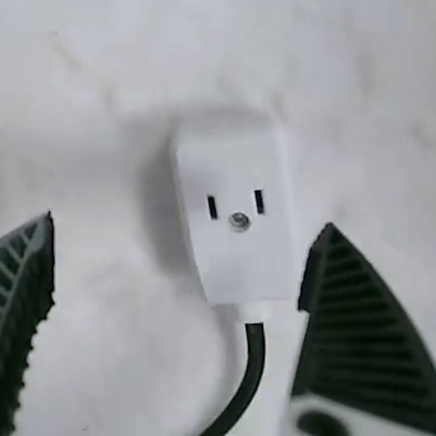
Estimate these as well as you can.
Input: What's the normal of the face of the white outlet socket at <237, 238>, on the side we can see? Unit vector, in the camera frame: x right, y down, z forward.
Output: (0.11, 0.44, -0.89)
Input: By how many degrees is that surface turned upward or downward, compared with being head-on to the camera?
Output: 28 degrees down
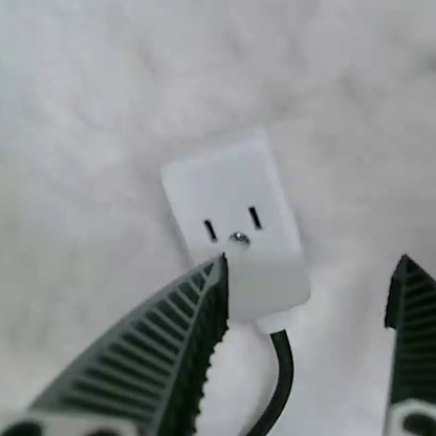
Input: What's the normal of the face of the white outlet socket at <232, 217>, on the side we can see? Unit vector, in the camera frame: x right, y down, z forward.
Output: (-0.06, 0.43, -0.90)
